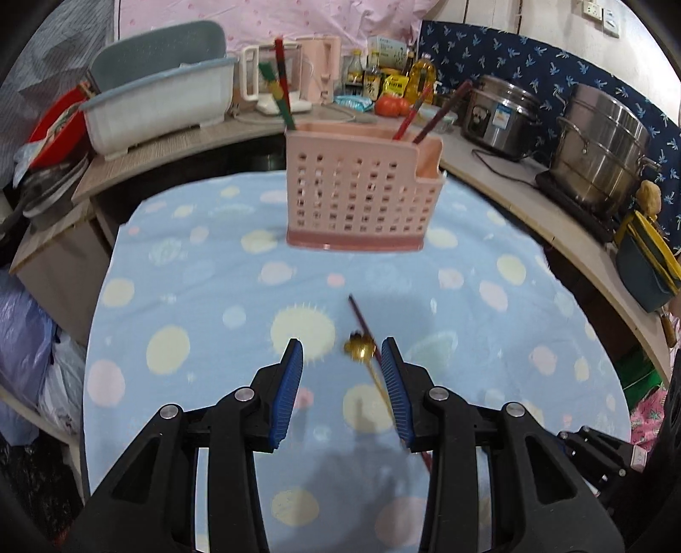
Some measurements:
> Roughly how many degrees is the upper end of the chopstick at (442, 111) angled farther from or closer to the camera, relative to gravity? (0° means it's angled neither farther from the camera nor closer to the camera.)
Farther by 2°.
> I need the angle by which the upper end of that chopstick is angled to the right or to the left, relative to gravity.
Right by 25°.
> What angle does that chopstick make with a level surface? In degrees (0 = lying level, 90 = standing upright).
65°.
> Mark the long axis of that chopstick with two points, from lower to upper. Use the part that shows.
(414, 144) and (470, 80)
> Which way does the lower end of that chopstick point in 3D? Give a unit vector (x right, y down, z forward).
x=-0.49, y=0.50, z=0.72
